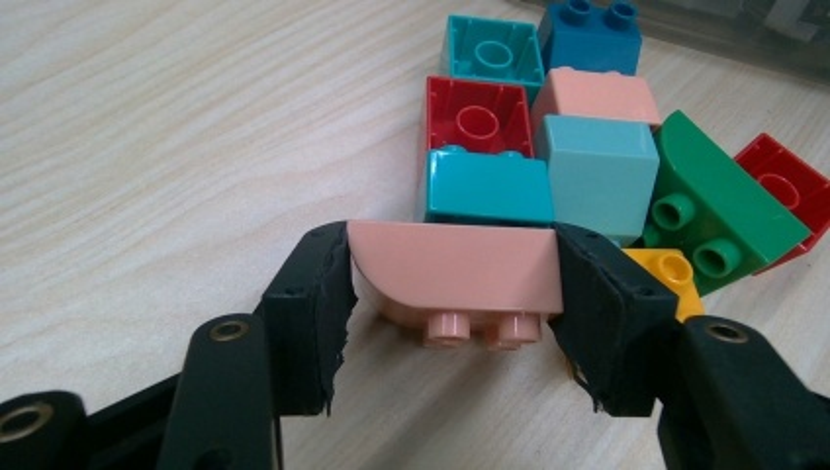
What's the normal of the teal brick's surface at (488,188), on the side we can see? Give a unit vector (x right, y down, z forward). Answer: [0.10, -0.42, -0.90]
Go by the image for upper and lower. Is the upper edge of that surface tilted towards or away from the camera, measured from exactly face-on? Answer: away from the camera
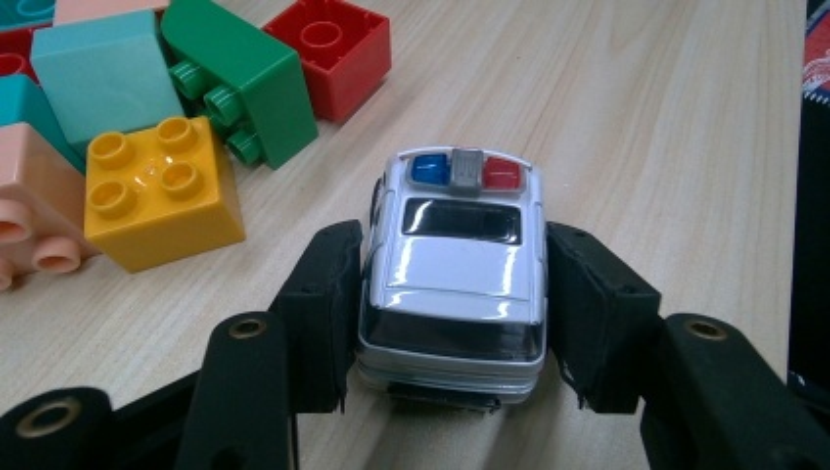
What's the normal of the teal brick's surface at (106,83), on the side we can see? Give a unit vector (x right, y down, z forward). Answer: [0.20, 0.17, -0.96]
